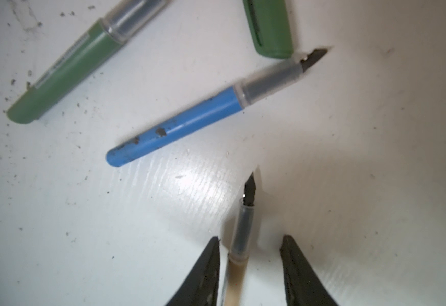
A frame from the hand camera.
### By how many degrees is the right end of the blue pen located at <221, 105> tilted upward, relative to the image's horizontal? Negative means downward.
26

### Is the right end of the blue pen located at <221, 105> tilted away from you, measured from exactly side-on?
nope

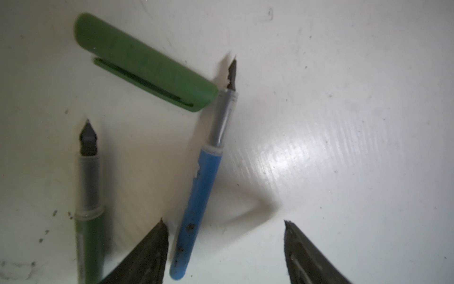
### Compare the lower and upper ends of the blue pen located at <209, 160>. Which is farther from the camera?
the lower end

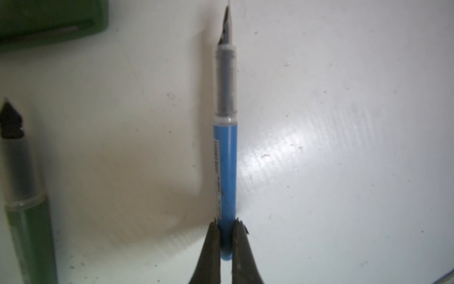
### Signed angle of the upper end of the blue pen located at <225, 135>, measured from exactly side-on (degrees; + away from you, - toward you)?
-7

